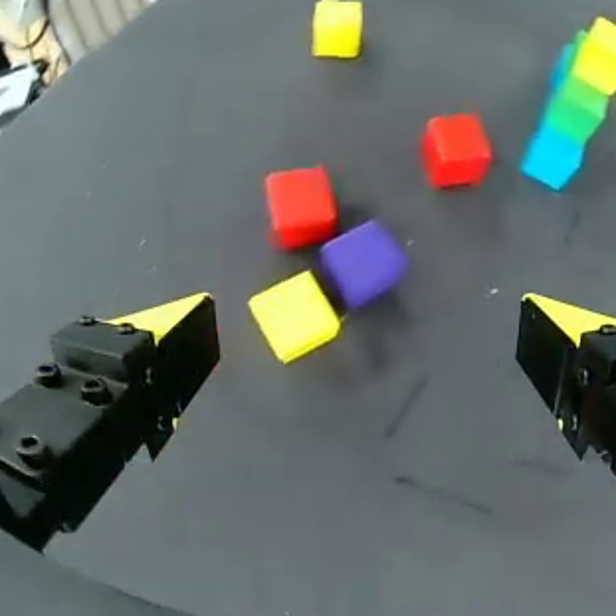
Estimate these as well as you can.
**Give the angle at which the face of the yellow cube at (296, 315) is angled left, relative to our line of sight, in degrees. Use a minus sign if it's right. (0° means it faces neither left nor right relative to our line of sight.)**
6

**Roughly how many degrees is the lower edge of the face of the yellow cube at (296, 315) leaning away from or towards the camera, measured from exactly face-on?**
towards by 12 degrees

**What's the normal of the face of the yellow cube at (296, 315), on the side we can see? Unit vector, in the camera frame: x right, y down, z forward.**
(-0.07, -0.22, -0.97)

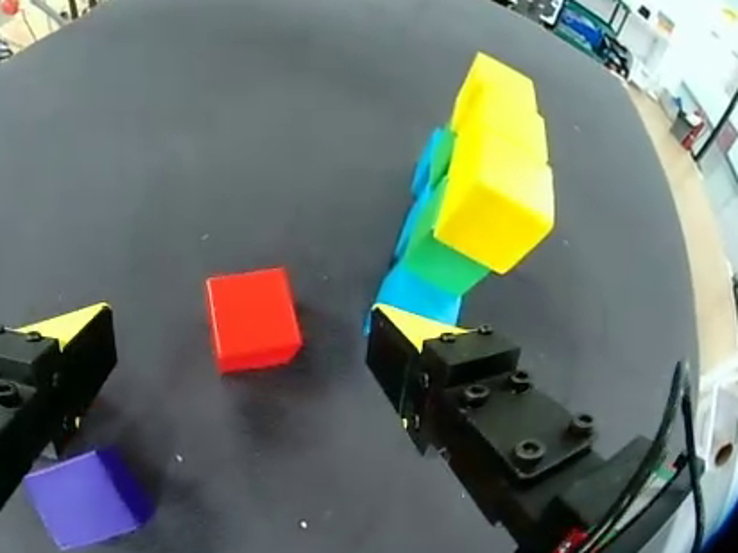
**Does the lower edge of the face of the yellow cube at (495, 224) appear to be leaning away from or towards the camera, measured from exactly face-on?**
away

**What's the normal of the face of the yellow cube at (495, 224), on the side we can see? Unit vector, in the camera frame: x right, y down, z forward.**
(-0.39, 0.74, -0.55)

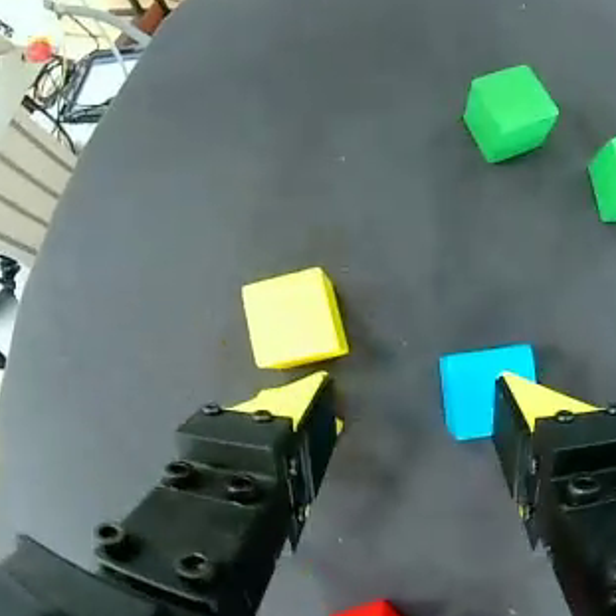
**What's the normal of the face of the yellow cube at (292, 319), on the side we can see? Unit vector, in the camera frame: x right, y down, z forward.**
(-0.22, -0.14, -0.97)

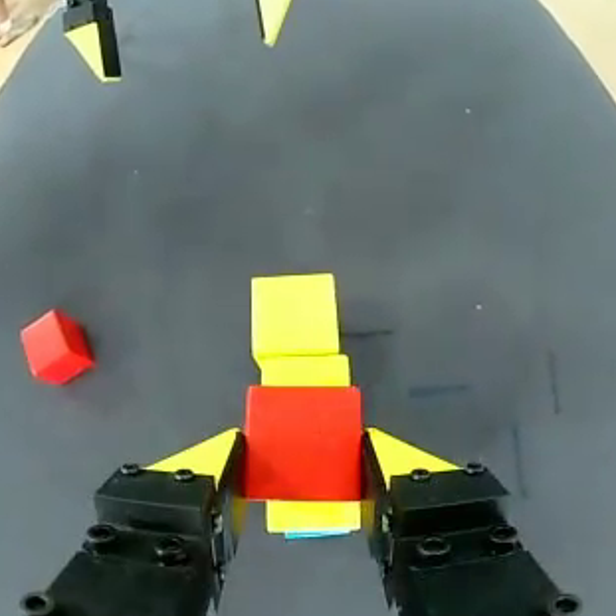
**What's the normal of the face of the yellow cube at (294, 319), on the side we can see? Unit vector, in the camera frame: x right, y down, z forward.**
(-0.05, -0.33, -0.94)

